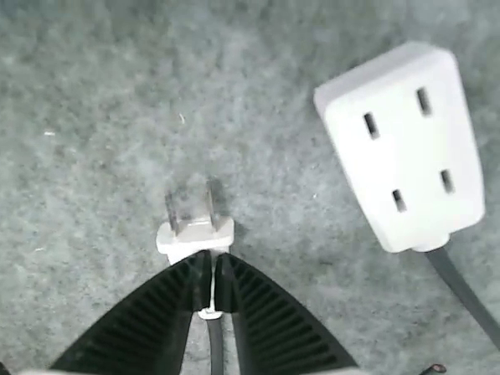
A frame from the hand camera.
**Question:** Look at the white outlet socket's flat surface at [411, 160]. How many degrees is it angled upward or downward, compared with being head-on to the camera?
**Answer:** 22° down.

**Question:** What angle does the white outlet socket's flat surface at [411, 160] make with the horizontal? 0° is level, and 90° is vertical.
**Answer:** 1°.

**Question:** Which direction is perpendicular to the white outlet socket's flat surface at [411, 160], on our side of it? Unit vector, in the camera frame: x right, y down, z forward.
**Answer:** (-0.04, 0.42, -0.91)

